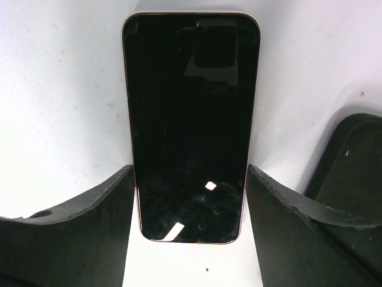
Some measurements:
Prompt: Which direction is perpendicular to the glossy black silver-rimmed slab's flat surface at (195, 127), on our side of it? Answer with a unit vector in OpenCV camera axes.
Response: (-0.04, 0.36, -0.93)

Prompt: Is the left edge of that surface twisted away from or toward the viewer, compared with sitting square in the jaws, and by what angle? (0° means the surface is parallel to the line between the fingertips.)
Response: away from the viewer by 2°

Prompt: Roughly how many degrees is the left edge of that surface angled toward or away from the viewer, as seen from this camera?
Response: away from the viewer by 2°

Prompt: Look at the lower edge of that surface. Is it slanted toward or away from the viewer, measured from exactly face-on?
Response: away from the viewer

